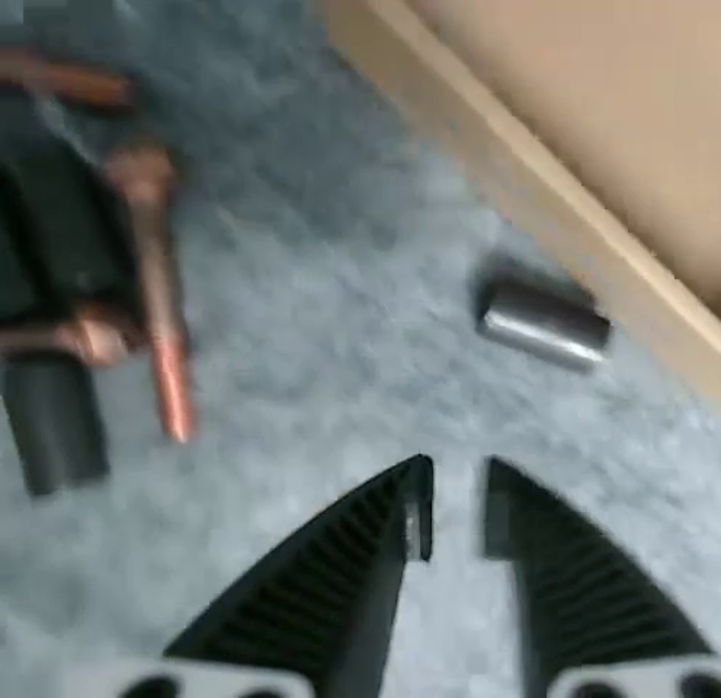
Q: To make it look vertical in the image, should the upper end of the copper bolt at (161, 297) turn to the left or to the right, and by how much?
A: Turn it right by 9 degrees
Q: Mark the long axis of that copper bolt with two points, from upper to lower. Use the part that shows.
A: (136, 143) and (184, 442)
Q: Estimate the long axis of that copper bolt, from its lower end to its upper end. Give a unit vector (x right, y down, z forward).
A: x=-0.09, y=-0.98, z=-0.19
